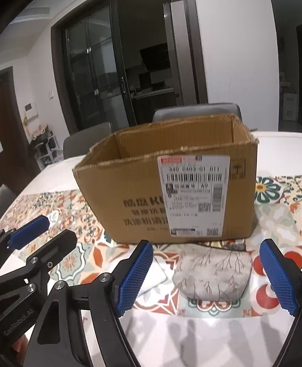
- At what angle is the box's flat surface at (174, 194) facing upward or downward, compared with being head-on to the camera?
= 39 degrees down
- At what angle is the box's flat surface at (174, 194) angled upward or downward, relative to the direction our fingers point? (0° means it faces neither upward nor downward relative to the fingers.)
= 24 degrees down
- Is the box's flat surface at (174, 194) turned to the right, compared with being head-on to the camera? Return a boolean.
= false
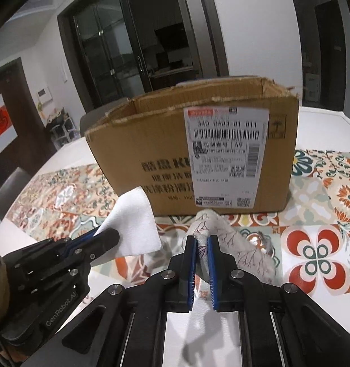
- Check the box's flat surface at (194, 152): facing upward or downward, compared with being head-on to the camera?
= down
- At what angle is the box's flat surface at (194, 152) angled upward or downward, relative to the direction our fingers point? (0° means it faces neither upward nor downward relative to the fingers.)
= 31 degrees down
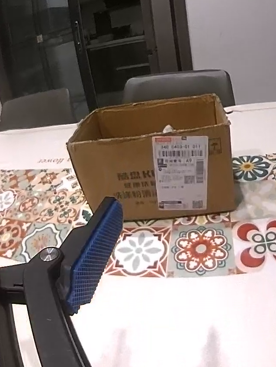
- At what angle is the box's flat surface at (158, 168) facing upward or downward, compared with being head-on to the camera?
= 33 degrees down
